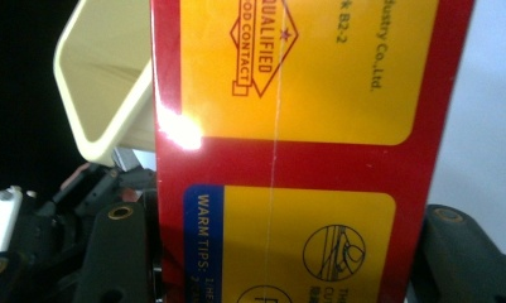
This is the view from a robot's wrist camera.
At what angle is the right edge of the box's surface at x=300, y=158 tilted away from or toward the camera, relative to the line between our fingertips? Toward by 3 deg
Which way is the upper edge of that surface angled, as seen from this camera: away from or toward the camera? Toward
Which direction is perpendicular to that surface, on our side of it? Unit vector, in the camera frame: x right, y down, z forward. x=0.01, y=0.24, z=-0.97
